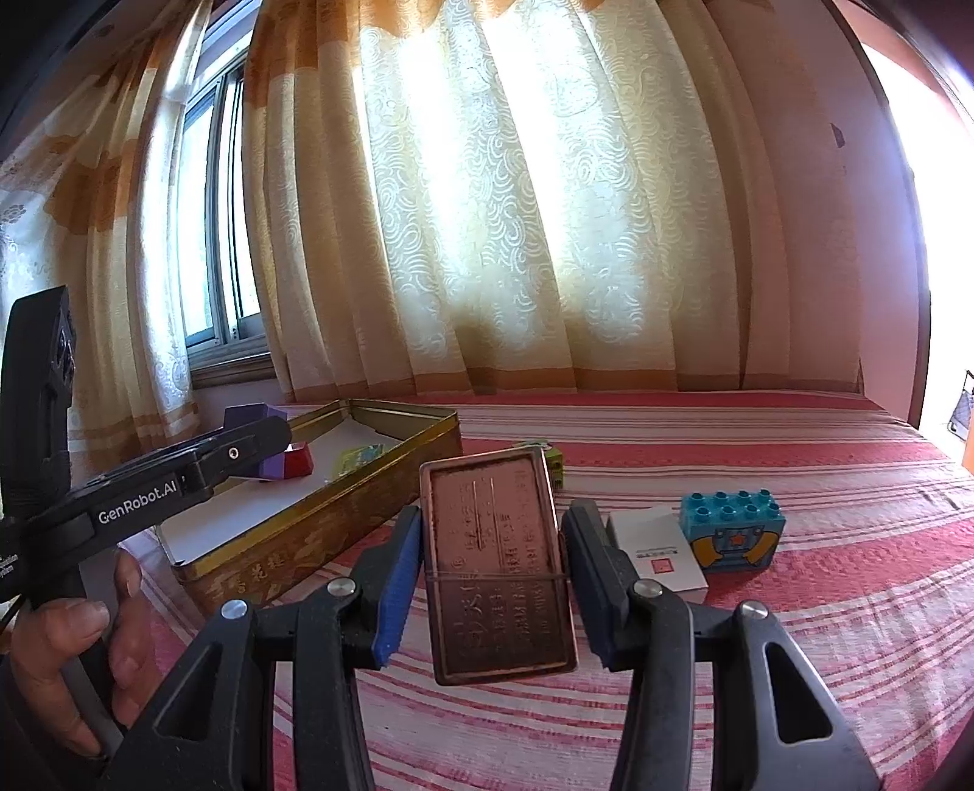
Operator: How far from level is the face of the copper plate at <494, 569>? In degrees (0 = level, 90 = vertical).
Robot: 35 degrees
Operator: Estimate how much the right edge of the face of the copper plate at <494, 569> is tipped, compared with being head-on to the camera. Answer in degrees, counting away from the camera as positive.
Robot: -8
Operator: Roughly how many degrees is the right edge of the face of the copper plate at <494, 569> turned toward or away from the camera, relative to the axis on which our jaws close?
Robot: toward by 8 degrees
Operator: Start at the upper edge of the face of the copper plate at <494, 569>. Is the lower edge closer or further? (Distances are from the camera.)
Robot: closer
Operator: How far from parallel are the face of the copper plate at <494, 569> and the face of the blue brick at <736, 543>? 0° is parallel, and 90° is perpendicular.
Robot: 52 degrees
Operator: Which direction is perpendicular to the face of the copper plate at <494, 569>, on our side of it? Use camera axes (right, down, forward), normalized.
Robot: x=-0.14, y=-0.62, z=-0.77
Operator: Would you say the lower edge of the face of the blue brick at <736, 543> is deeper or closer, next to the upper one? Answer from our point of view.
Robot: deeper
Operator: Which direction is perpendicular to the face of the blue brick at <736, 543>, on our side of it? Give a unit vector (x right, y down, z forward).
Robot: x=-0.27, y=0.23, z=-0.93
